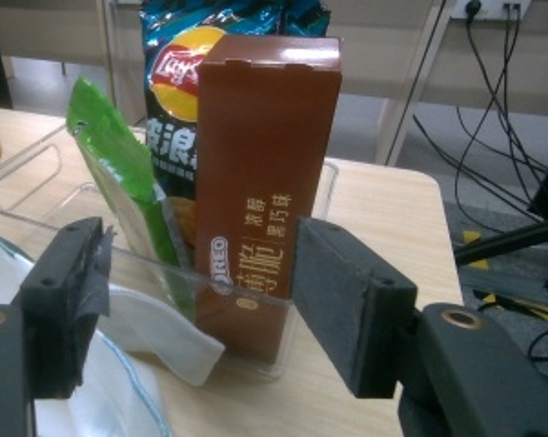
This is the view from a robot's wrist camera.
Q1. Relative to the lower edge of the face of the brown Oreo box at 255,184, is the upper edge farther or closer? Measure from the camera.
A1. closer

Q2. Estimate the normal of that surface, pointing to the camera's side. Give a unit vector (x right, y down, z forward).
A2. [-0.11, 0.59, -0.80]

